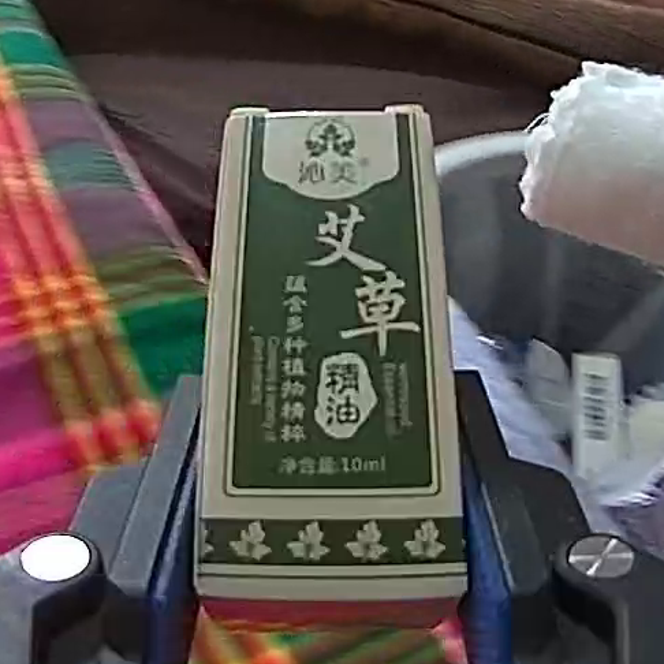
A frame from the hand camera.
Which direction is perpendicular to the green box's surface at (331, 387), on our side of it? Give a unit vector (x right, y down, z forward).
[0.01, -0.44, -0.90]
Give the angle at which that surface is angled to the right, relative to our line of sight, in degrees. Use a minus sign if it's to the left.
1
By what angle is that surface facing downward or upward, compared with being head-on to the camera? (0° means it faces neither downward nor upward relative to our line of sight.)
Up by 22 deg.
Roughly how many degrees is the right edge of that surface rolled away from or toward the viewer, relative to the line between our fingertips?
Toward by 1 deg.
